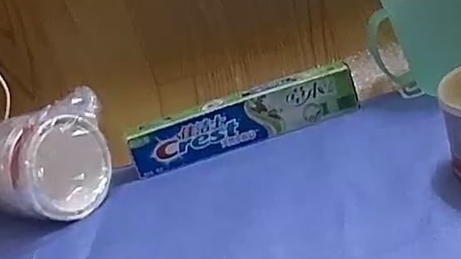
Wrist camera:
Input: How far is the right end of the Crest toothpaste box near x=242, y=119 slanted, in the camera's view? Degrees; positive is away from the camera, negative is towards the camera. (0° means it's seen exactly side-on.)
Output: -1
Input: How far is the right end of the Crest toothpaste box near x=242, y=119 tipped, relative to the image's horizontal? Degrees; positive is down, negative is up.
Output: -18
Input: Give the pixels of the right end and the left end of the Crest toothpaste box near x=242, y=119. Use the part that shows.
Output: x=353, y=83 and x=131, y=157
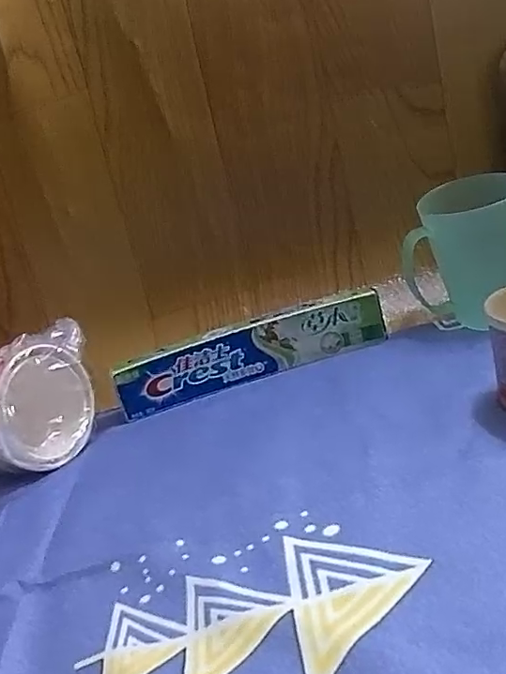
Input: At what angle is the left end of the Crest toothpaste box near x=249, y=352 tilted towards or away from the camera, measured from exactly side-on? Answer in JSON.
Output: {"direction": "none", "degrees": 0}
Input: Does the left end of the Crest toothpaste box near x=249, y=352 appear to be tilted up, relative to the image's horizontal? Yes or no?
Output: no
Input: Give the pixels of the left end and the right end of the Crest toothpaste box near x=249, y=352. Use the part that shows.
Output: x=119, y=400 and x=381, y=312
